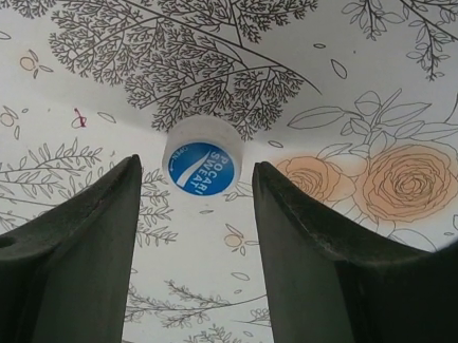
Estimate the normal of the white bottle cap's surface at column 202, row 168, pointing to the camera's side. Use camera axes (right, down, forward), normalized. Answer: [-0.01, 0.57, -0.82]
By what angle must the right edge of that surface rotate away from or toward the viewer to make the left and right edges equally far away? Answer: Turn it 4° away from the viewer
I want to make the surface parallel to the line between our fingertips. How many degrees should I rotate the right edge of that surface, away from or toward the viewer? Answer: Turn it 4° away from the viewer
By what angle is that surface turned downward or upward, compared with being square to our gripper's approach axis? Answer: 22° upward
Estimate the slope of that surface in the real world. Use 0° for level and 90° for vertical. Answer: 2°
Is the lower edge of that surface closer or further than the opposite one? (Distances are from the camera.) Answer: Further
